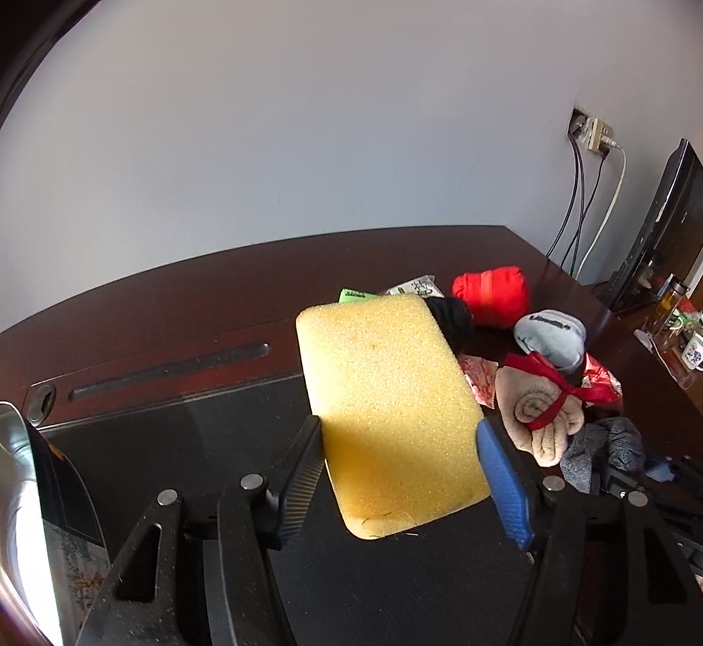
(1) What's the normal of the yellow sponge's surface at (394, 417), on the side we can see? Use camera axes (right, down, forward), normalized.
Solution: [0.00, -0.55, -0.84]
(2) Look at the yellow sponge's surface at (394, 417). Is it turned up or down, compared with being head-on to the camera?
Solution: Up.
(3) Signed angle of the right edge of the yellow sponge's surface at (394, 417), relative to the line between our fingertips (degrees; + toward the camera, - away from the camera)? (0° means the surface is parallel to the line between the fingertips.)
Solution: -7
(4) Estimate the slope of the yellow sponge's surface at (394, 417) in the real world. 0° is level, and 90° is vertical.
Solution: 16 deg.
